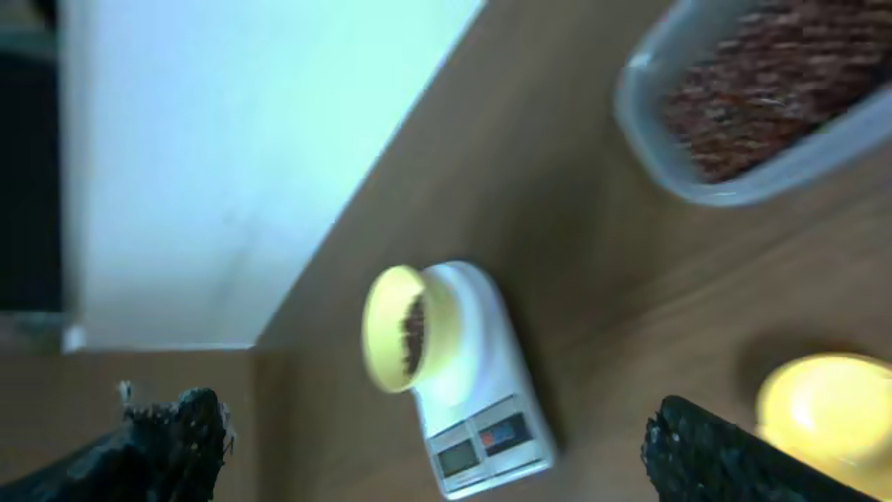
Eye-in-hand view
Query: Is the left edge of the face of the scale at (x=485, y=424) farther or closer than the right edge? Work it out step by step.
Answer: Normal (right, down, forward): (-0.77, -0.02, -0.64)
Result: Farther
